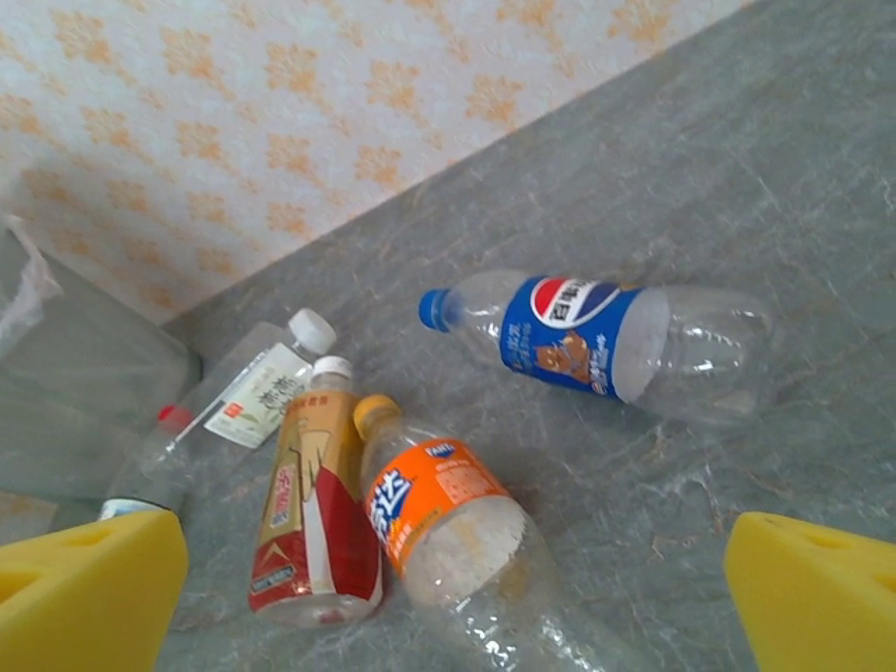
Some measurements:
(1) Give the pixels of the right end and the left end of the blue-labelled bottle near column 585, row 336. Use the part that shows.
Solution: column 774, row 378 and column 420, row 300
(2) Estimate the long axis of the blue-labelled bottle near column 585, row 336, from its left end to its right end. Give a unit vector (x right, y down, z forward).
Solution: x=0.68, y=0.19, z=-0.71
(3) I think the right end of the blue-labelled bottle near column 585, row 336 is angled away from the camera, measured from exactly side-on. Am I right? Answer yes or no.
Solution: No
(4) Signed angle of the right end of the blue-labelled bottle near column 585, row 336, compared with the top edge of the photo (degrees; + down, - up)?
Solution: 12
